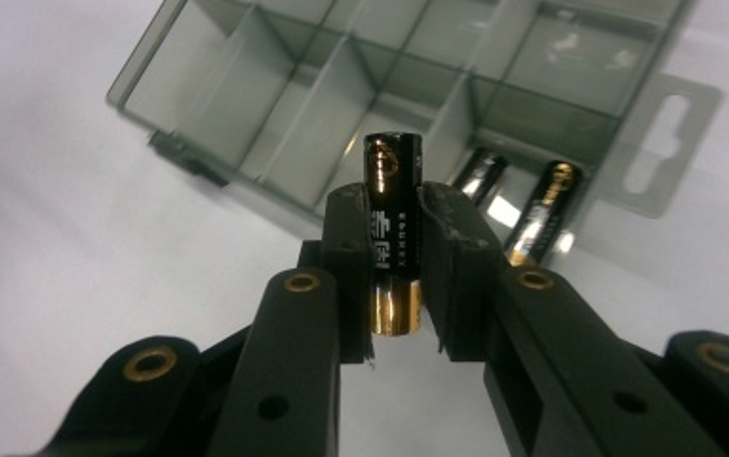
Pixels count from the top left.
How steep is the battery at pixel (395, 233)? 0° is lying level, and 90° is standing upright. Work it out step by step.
Ends: upper (394, 132); lower (396, 336)
Axis, lower to upper (right, down, forward): [-0.02, -0.99, -0.12]
Up: [-0.32, -0.22, -0.92]
Result: 20 deg

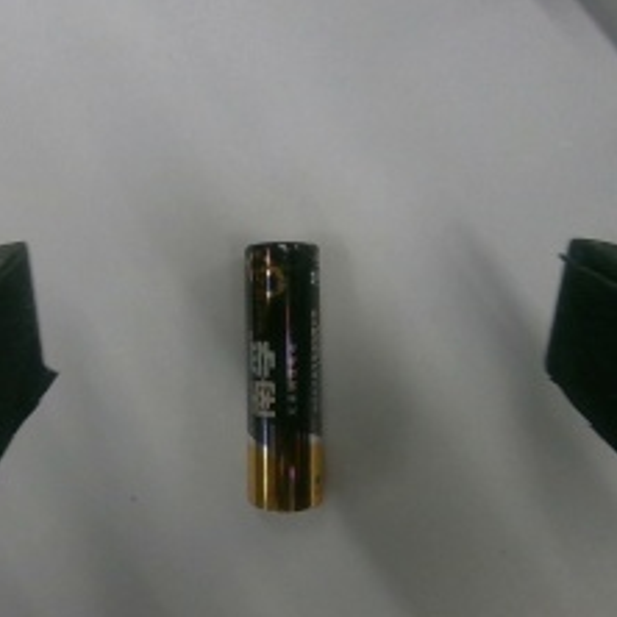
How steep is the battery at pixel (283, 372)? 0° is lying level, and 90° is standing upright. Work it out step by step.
Ends: upper (281, 242); lower (285, 510)
Axis, lower to upper (right, down, forward): [-0.01, -1.00, -0.01]
Up: [-0.06, 0.00, -1.00]
Result: 1 deg

